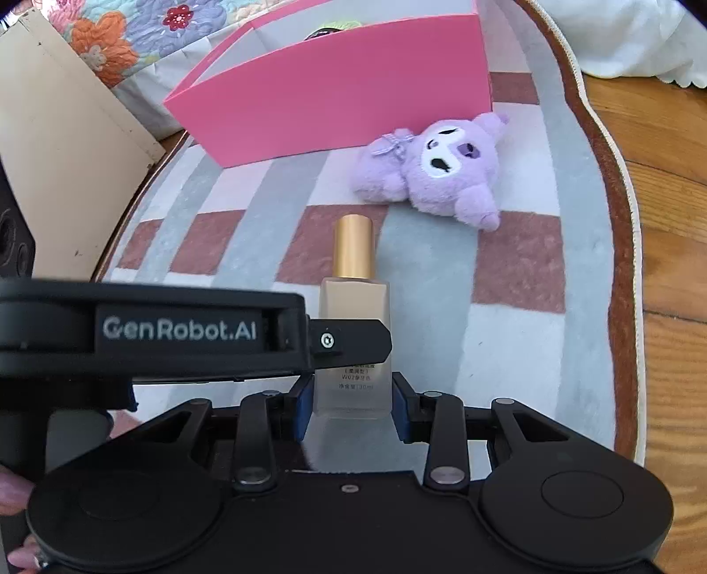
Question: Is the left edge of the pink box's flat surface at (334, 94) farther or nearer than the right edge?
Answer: Farther

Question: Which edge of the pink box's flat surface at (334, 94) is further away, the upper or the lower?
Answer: The lower edge

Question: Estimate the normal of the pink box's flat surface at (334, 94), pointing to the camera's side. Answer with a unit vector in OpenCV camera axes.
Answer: (-0.22, 0.90, -0.36)

